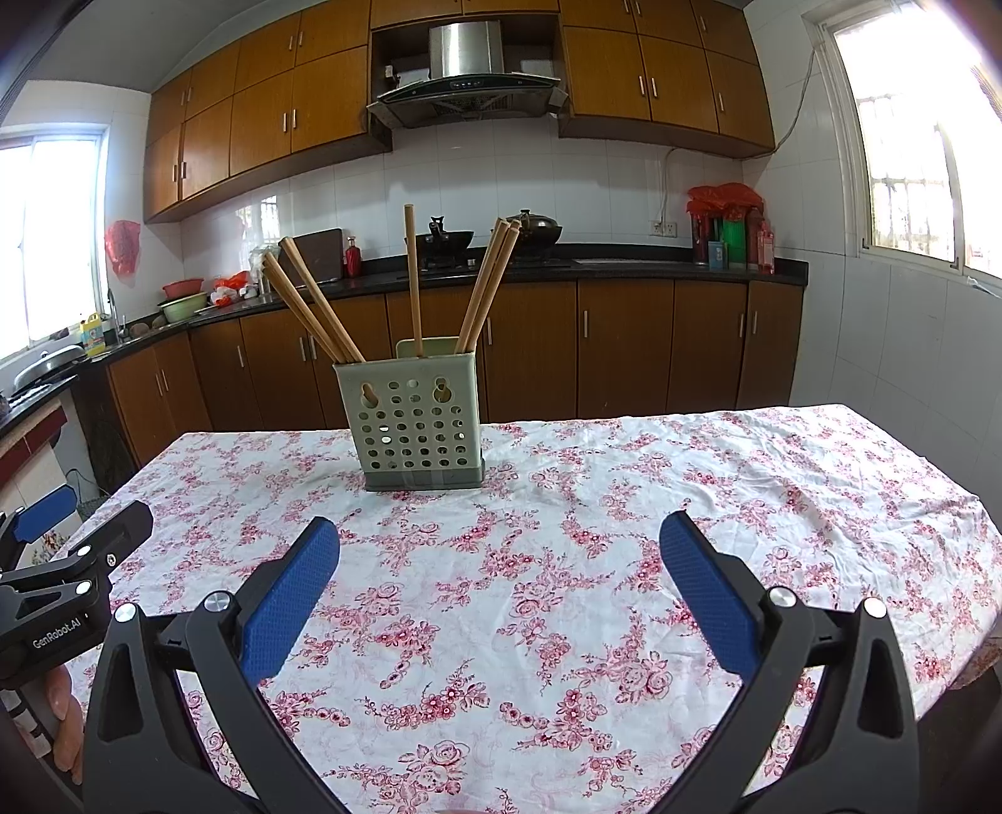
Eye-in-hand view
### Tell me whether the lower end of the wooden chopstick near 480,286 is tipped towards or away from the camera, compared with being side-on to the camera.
Away.

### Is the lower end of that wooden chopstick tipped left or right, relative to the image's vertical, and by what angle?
19 deg left.

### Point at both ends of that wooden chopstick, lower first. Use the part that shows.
458,353 and 504,219

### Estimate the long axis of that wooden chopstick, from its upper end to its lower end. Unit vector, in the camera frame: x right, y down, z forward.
[-0.32, 0.71, 0.63]

